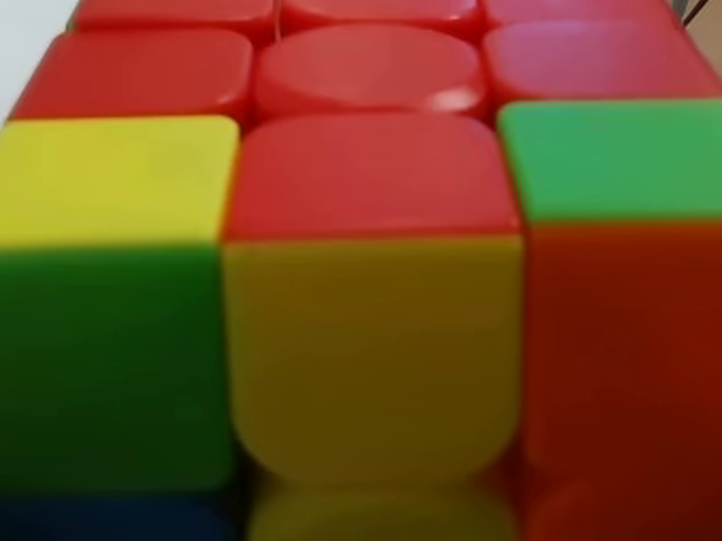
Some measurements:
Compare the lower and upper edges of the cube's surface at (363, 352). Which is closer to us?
The upper edge
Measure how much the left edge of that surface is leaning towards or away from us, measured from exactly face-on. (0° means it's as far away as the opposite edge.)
3° towards us
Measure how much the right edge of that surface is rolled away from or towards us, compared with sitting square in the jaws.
1° away from us
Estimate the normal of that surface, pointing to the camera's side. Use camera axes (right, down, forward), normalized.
x=0.04, y=0.53, z=-0.85
